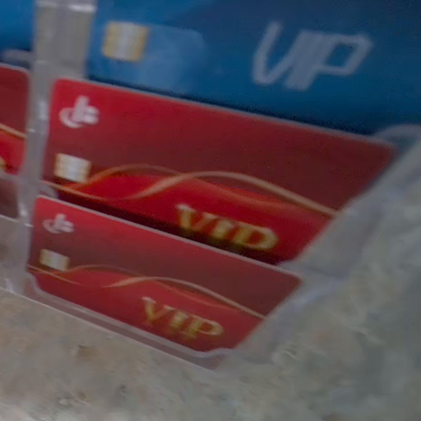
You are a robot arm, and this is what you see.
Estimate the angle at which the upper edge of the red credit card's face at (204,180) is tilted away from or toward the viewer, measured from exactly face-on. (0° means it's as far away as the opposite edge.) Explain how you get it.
Normal (right, down, forward): (-0.15, 0.59, -0.79)
Result: toward the viewer by 34 degrees
